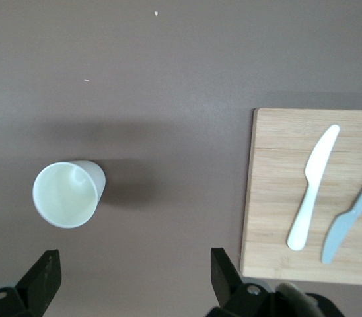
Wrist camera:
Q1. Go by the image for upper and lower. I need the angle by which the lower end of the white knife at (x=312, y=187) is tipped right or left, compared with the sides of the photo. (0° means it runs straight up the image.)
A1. 16 degrees left.

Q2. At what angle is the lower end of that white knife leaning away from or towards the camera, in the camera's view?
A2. 7 degrees away.

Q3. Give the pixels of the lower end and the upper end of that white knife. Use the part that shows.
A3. (x=294, y=250) and (x=329, y=124)

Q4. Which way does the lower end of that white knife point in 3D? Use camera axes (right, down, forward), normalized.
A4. x=-0.19, y=0.97, z=0.12

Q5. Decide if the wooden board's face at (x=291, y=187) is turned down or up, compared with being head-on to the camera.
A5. Down.

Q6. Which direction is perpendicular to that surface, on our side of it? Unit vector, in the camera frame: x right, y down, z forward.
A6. x=0.05, y=0.15, z=-0.99

